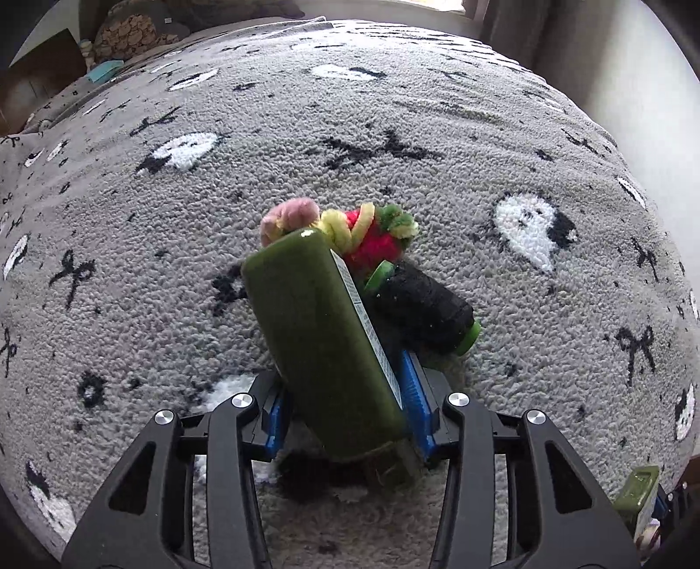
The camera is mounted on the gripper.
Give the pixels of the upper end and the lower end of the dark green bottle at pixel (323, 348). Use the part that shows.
(275, 239) and (376, 453)
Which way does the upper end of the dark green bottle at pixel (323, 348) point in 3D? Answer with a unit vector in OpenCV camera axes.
(-0.42, -0.90, 0.09)
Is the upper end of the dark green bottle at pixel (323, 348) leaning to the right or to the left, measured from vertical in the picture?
left
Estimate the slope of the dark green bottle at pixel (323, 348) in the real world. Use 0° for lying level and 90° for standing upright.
17 deg
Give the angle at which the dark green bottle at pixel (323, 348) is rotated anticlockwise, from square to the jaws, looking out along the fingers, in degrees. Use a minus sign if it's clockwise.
27
